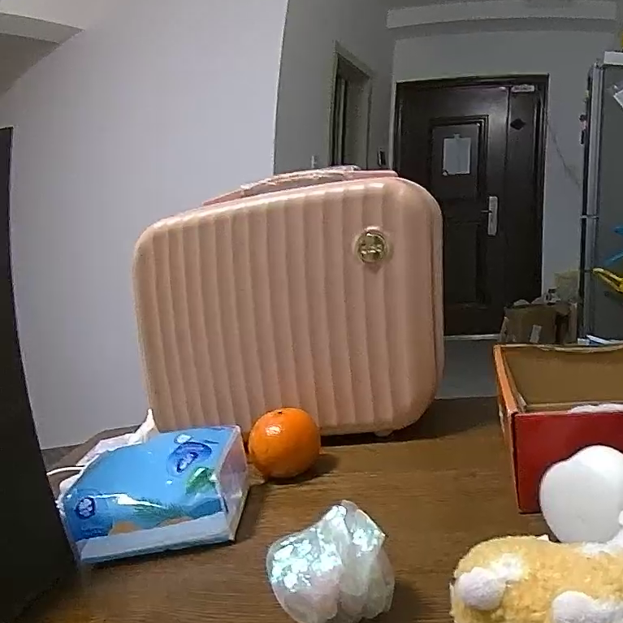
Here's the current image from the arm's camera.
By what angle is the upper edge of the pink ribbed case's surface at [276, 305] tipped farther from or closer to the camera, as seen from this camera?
8° closer to the camera.
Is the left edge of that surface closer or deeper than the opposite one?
Deeper.
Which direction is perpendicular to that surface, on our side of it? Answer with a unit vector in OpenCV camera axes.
(-0.30, 0.14, -0.94)
